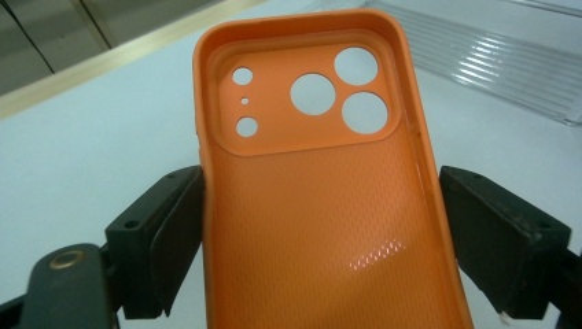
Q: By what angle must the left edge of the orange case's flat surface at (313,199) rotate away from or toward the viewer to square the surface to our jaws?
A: Turn it 1 degree toward the viewer
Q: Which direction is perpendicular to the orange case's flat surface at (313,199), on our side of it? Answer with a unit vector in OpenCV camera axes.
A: [-0.02, -0.22, -0.97]
